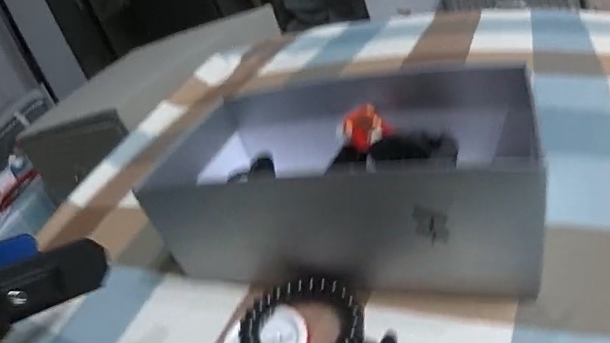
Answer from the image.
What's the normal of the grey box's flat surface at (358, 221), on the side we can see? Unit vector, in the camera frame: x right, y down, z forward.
(-0.35, 0.56, -0.75)

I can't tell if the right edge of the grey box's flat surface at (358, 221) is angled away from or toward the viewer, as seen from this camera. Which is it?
toward

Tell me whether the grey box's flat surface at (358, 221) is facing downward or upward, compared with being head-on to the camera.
down

